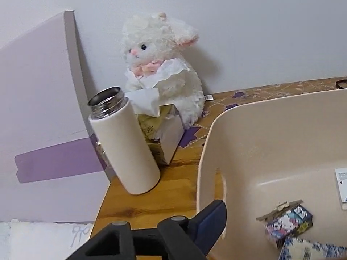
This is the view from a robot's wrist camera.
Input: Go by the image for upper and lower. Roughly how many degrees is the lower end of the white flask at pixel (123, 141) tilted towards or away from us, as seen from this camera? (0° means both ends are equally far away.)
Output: 28 deg away from us
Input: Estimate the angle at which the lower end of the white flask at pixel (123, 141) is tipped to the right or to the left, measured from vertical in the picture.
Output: 24 deg to the right
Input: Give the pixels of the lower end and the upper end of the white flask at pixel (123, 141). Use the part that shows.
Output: (148, 190) and (102, 90)
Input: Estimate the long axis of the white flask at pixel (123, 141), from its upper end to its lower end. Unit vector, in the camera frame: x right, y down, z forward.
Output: x=0.29, y=0.82, z=0.49
